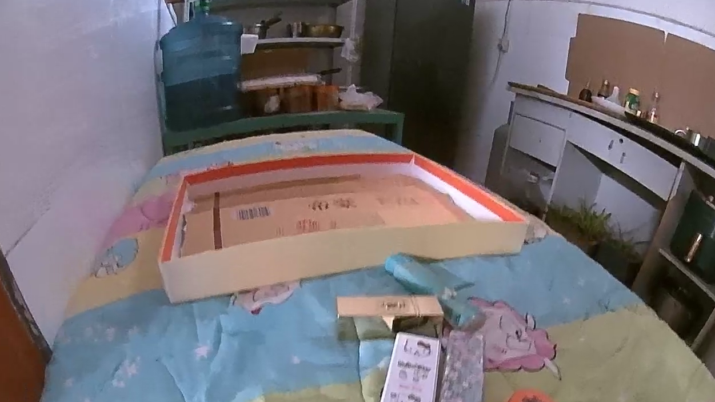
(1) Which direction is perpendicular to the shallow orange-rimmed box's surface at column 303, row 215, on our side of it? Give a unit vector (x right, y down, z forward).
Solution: (0.05, -0.95, -0.32)
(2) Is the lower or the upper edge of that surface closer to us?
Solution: the lower edge
